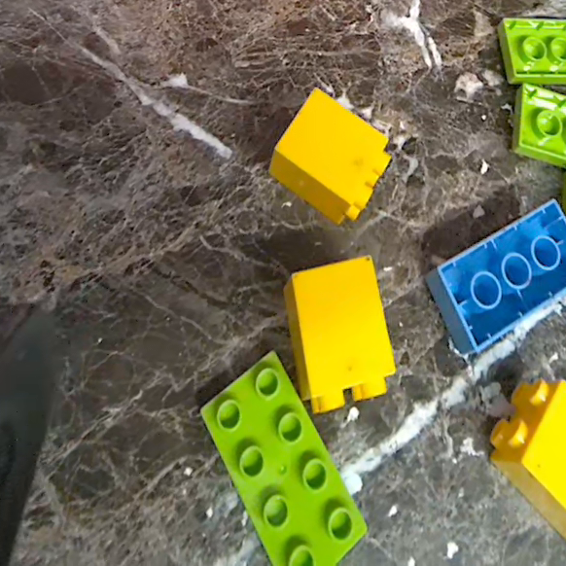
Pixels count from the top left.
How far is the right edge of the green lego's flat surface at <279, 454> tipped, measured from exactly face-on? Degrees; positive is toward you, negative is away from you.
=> -5
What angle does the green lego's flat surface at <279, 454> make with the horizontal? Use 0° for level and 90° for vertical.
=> 1 deg
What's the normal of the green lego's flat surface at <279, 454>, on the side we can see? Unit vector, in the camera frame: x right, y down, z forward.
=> x=0.09, y=-0.15, z=-0.98
